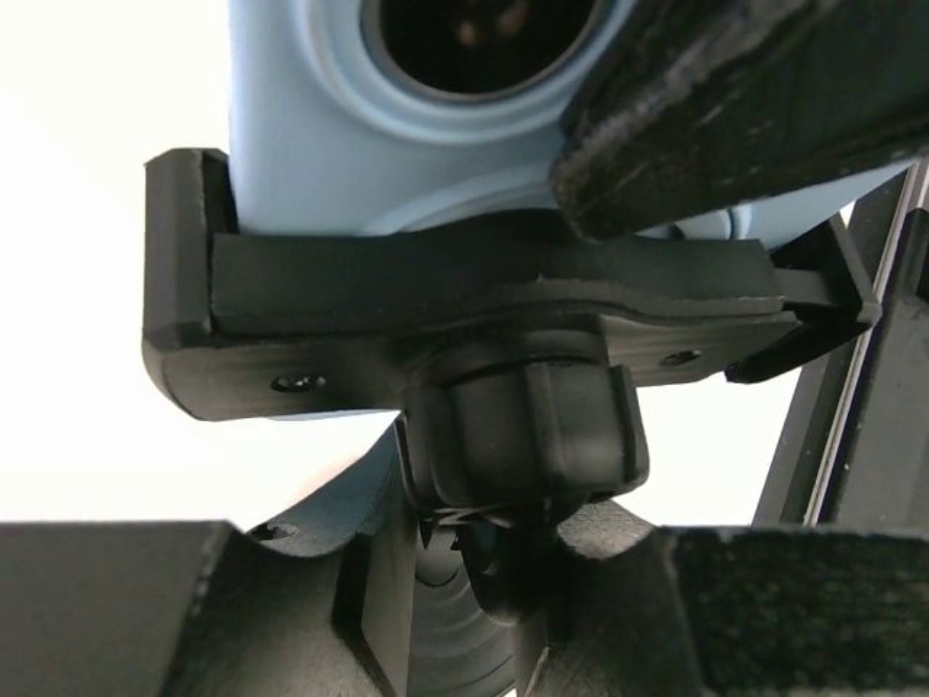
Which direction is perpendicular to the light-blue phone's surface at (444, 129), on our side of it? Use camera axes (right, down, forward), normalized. [0.13, 0.88, -0.46]
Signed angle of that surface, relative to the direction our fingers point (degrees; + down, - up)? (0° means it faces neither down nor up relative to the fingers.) 13
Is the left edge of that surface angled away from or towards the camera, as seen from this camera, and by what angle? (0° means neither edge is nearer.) towards by 8°
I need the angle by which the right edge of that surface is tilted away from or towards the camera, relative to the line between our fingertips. away by 7°
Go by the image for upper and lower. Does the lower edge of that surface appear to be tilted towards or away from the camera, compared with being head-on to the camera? away
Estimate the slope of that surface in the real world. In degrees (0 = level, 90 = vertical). 79°
